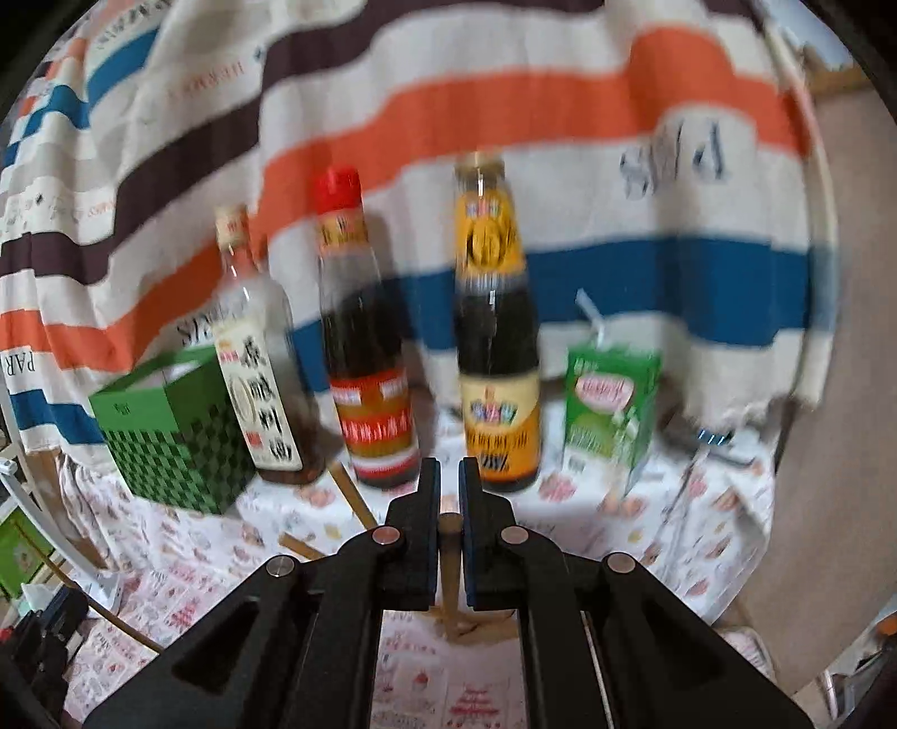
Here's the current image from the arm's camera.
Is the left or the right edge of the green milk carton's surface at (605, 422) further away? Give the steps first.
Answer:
Normal (right, down, forward): x=-0.76, y=0.26, z=-0.59
Result: left
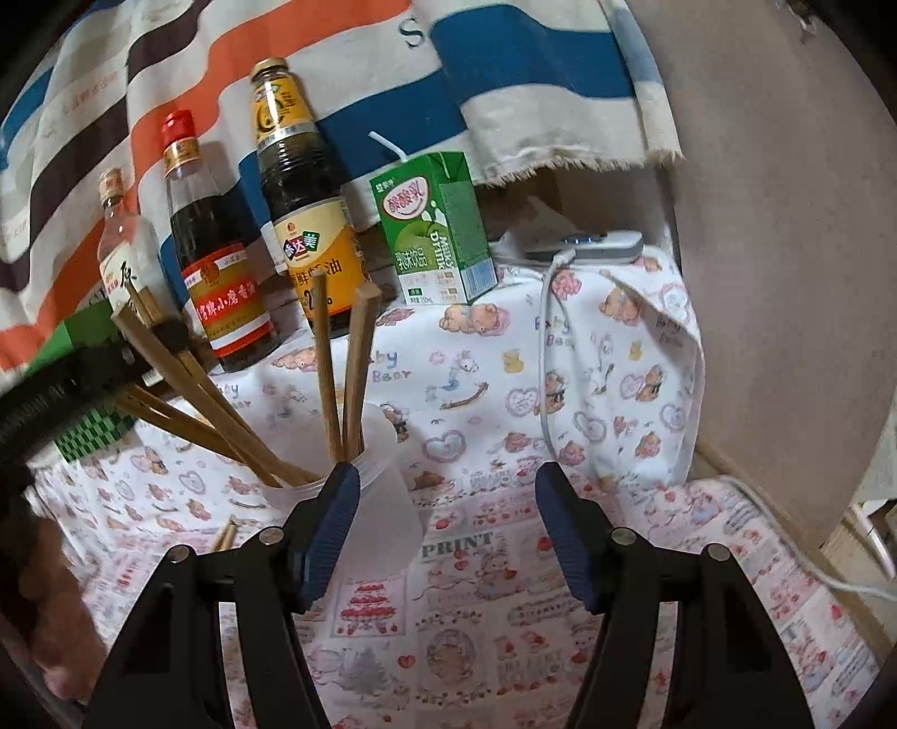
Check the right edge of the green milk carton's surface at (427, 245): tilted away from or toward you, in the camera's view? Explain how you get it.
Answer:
Normal (right, down, forward): x=-0.63, y=0.46, z=-0.63
Result: toward
